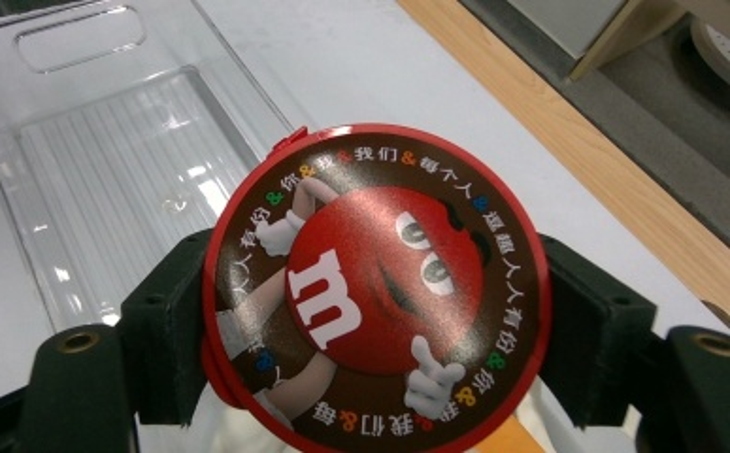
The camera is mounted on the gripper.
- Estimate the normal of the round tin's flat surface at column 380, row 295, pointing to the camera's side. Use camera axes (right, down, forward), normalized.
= [0.08, -0.22, -0.97]
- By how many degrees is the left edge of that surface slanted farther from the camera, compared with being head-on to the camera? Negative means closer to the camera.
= -7
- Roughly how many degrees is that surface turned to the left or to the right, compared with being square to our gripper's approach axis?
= 1° left.
